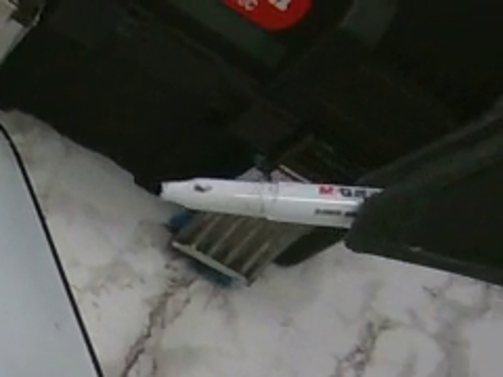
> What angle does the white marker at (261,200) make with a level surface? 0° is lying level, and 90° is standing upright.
32°
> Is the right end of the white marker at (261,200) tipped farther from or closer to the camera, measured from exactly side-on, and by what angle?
farther from the camera by 7°
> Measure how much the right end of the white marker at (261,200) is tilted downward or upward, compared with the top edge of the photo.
downward by 6°
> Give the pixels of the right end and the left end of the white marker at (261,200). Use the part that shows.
(371,210) and (161,190)
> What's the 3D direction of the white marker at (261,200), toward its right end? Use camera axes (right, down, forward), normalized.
x=0.98, y=0.17, z=0.11
